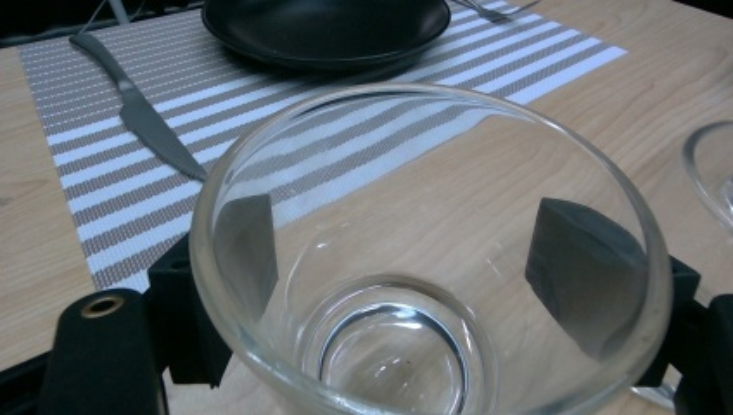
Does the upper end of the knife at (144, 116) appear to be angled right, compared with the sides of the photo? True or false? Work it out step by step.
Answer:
Ends: upper (82, 32); lower (195, 185)
Result: false
